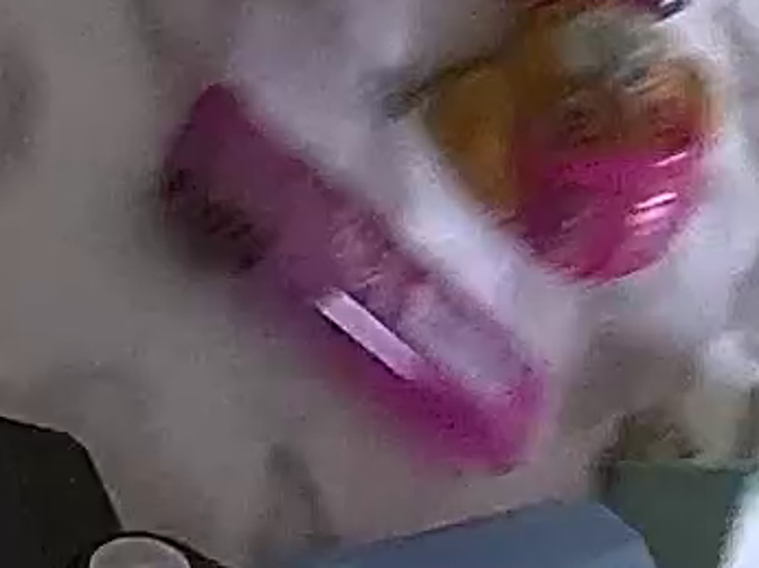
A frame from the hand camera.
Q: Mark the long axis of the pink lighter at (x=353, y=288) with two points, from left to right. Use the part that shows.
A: (x=173, y=129) and (x=528, y=448)
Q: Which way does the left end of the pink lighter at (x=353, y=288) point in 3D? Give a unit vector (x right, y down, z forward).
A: (-0.59, -0.53, -0.61)
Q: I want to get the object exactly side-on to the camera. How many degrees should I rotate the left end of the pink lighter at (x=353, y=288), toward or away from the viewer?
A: turn it 38 degrees away from the viewer
